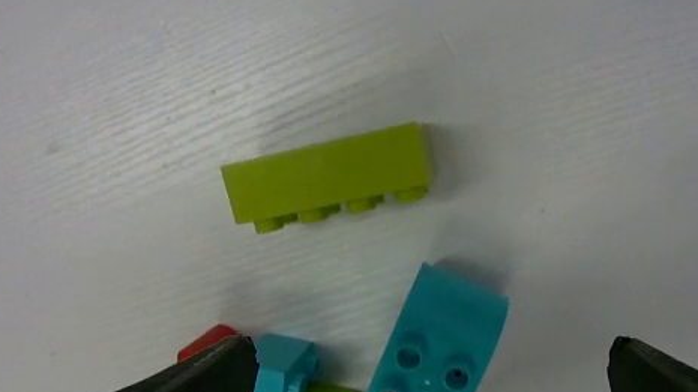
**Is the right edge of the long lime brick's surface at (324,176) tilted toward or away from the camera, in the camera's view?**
toward the camera

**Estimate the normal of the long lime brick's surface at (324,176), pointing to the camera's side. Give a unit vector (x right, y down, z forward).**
[-0.23, 0.09, -0.97]

